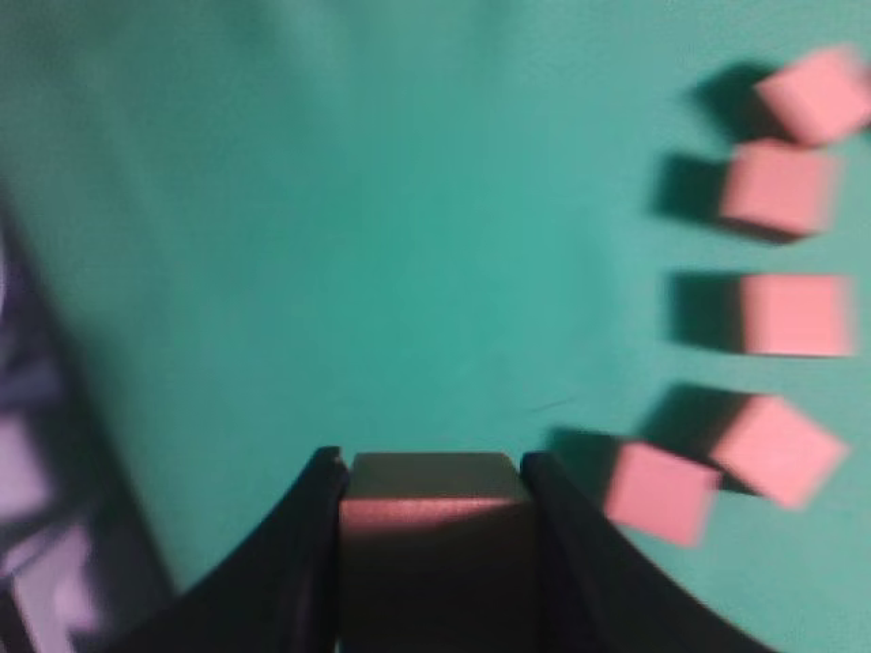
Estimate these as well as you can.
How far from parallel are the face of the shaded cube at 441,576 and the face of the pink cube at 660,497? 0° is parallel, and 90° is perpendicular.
19 deg.

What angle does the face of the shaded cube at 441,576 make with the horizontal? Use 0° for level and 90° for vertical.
14 deg.

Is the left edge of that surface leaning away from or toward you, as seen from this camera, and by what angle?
Toward by 4 deg.

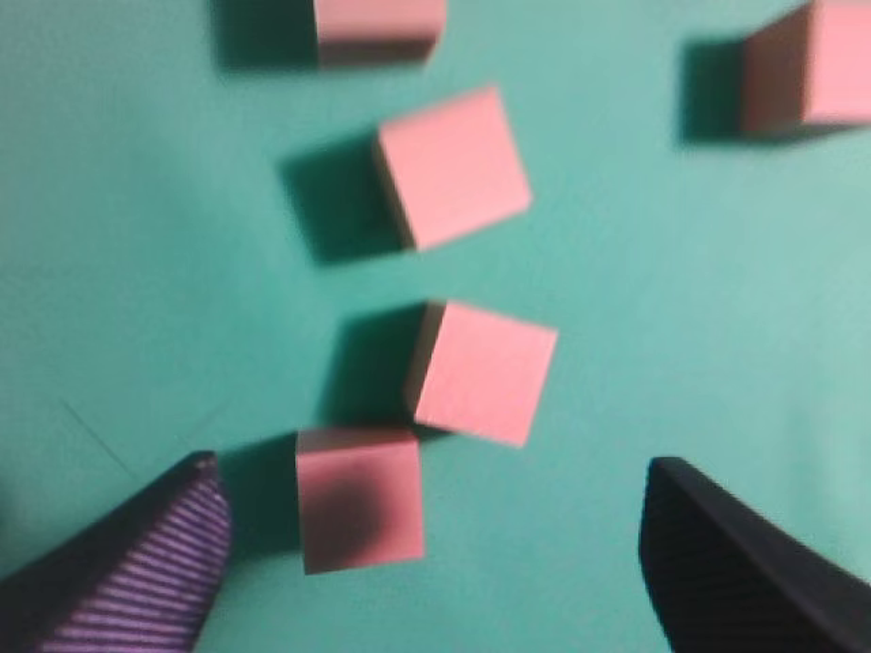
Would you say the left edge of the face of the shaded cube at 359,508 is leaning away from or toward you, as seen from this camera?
Toward.

